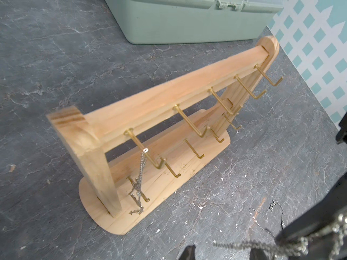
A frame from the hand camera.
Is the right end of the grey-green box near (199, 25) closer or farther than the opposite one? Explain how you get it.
Ends: right (280, 22); left (113, 28)
Axis, left to right (right, down, forward): [0.88, -0.32, 0.35]
Result: Farther.
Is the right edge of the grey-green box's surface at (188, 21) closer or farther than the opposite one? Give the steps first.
Normal (right, down, forward): [0.41, 0.88, -0.23]
Result: Farther.
